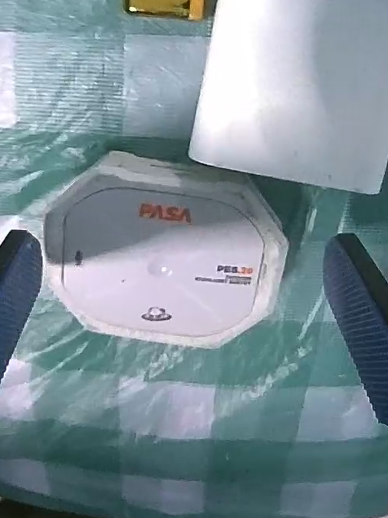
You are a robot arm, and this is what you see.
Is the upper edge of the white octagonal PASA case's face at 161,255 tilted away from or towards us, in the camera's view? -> Towards
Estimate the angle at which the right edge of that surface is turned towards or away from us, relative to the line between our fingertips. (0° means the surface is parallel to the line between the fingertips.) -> 3 degrees towards
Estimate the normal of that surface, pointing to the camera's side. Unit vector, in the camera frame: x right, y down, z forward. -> x=-0.03, y=0.43, z=-0.90
